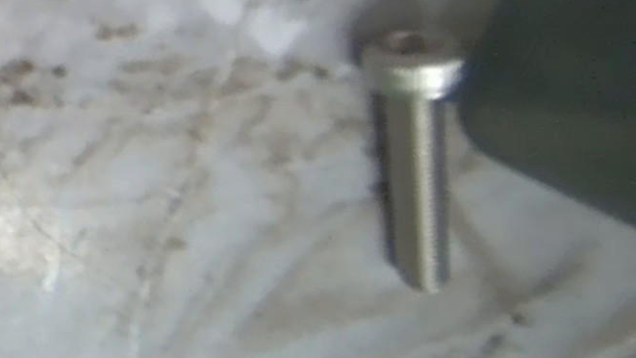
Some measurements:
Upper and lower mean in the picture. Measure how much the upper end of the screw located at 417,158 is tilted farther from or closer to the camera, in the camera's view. 39° closer to the camera
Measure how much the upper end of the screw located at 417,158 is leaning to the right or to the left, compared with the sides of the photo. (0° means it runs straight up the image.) 2° to the left
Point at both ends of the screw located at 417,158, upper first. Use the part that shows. 412,30 and 421,290
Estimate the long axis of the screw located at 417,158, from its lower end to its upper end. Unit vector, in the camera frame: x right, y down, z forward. x=-0.02, y=-0.77, z=-0.64
